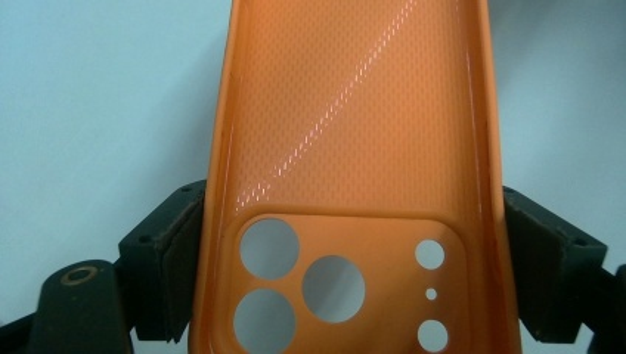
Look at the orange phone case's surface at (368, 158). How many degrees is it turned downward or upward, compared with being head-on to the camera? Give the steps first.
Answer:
Normal (right, down, forward): [-0.02, -0.22, -0.98]
Result: Up by 16°
